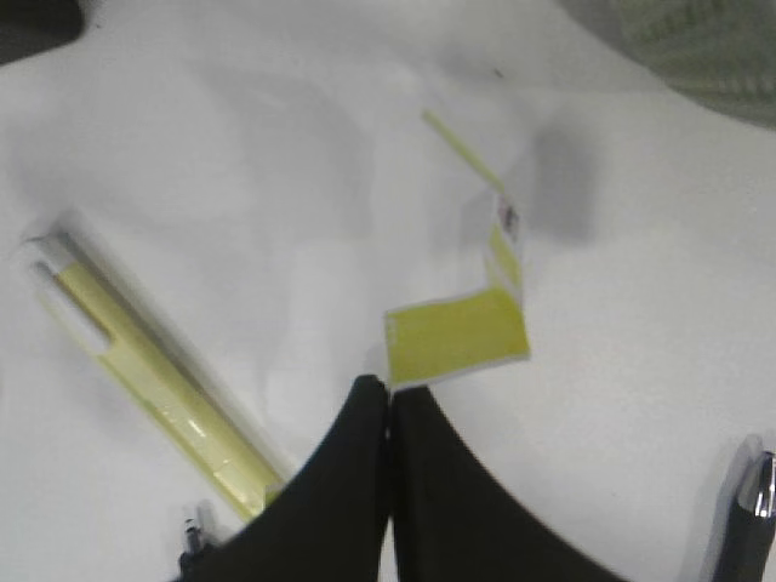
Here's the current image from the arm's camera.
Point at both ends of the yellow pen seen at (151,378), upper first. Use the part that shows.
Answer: (24,243) and (268,504)
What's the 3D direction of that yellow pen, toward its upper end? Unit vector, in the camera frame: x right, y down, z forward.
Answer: (-0.65, -0.75, -0.12)
